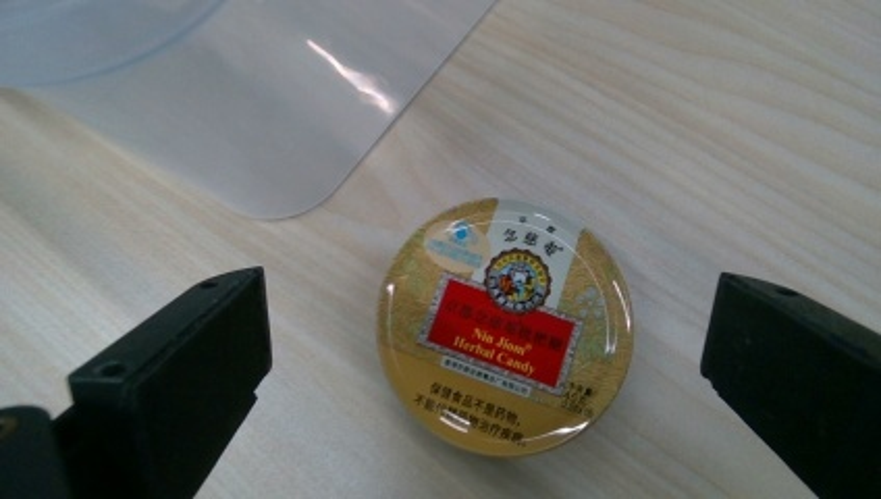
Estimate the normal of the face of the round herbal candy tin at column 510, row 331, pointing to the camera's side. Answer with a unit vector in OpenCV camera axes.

x=-0.02, y=-0.21, z=-0.98

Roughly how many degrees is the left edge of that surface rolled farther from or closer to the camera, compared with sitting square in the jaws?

2° farther.

